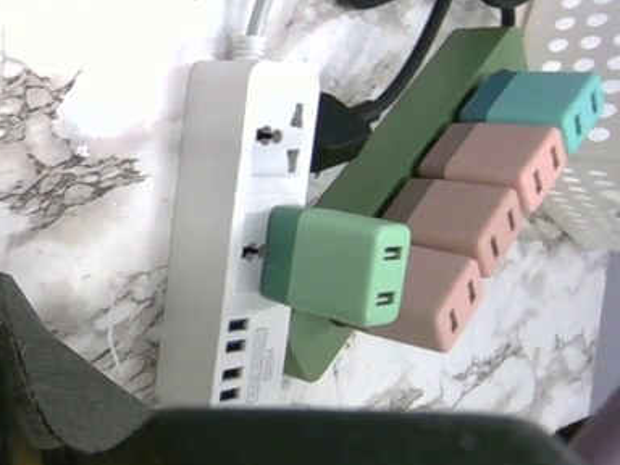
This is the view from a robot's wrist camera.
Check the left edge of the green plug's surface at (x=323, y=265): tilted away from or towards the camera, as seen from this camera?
away
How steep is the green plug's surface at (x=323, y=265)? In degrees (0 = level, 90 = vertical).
89°
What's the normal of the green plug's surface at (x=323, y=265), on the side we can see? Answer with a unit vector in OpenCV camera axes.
x=-0.51, y=0.01, z=-0.86
